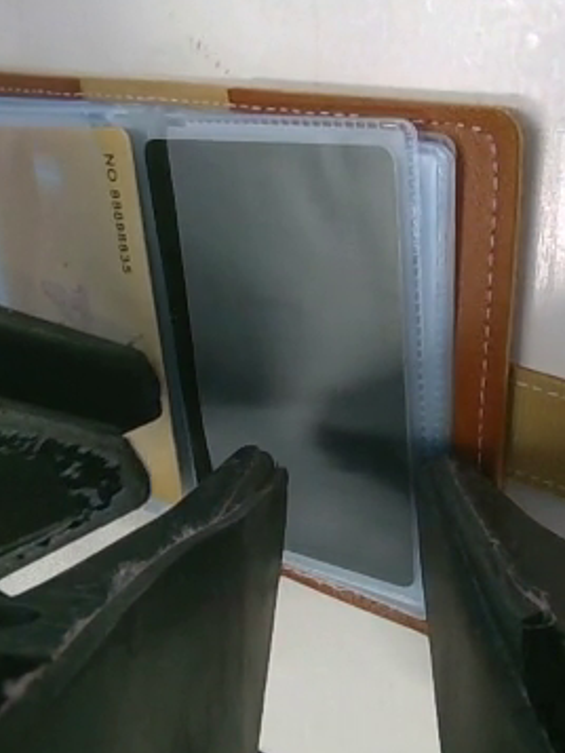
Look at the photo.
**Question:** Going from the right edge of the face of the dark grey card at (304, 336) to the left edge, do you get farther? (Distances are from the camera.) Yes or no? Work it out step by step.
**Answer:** Normal (right, down, forward): x=-0.61, y=0.36, z=-0.70
Result: yes

